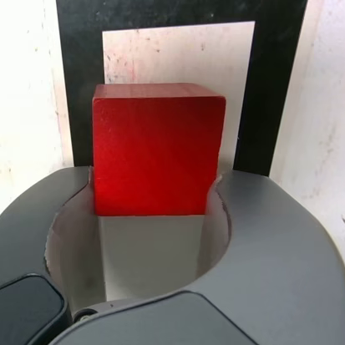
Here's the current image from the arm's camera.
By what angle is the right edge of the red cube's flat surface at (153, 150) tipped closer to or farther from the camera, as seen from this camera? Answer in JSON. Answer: {"direction": "farther", "degrees": 6}
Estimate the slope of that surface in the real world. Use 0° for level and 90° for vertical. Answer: 9°.
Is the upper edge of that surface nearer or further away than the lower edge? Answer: Nearer.
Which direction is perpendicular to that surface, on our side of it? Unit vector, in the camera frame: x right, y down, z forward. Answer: x=0.15, y=0.30, z=-0.94
